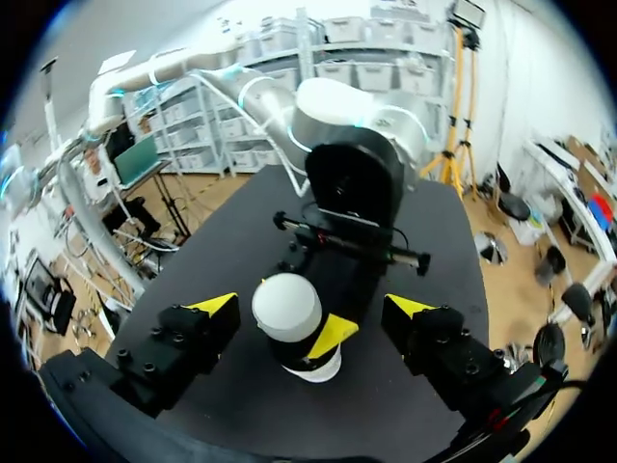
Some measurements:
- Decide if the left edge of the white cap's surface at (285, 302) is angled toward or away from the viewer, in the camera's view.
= Away
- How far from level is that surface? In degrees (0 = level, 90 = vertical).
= 3 deg
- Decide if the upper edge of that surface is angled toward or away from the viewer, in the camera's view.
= Away
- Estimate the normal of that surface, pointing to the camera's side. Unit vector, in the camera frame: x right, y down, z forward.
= x=-0.15, y=-0.69, z=-0.71
